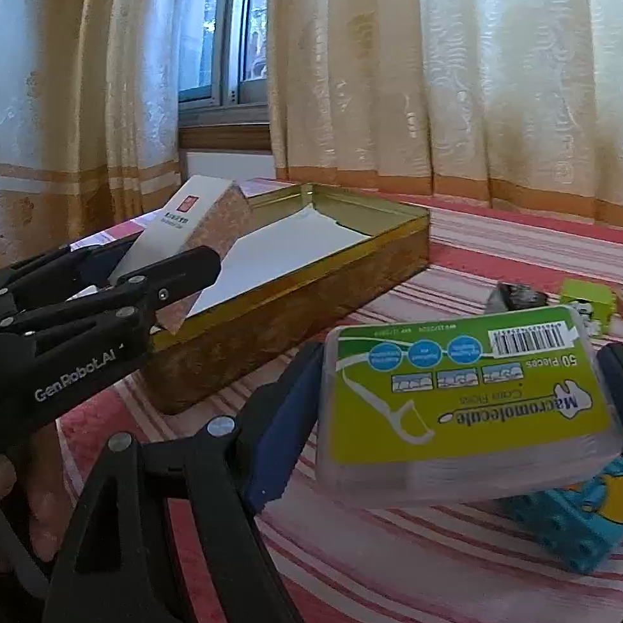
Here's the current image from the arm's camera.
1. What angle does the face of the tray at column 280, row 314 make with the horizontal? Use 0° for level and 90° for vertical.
90 degrees
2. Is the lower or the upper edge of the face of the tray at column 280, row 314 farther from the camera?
The lower edge
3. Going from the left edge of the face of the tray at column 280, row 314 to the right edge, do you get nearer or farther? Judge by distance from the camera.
Farther
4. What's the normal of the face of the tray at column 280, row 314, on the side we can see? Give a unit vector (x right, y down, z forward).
x=0.63, y=0.33, z=-0.70
